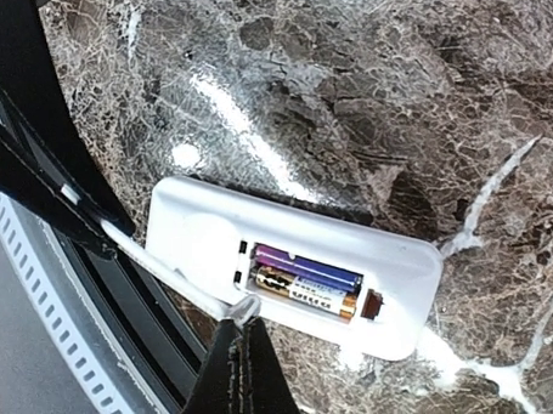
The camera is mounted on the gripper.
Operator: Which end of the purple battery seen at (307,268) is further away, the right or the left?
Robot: the left end
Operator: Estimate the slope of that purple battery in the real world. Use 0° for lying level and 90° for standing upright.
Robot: 2°
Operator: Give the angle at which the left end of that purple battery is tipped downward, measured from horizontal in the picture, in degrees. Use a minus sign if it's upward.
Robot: -18
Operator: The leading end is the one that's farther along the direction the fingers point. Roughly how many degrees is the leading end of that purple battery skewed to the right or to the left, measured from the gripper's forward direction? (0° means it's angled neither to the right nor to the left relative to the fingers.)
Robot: to the left by 58°
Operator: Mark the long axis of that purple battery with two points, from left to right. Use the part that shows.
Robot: (254,251) and (359,285)
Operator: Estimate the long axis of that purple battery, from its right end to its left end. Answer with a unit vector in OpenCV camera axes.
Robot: [-0.88, -0.26, 0.39]
